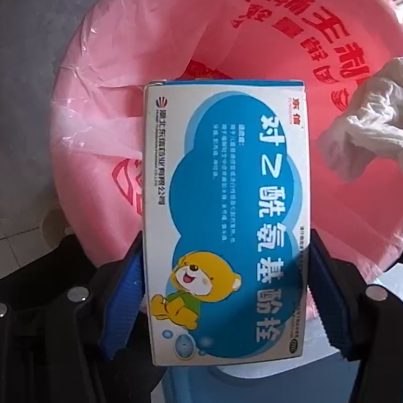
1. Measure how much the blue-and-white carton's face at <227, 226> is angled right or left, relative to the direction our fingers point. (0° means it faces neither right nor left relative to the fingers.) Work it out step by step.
Normal (right, down, forward): x=0.03, y=0.07, z=-1.00
Fingers: x=0.08, y=-0.38, z=0.92
Result: Right by 7 deg
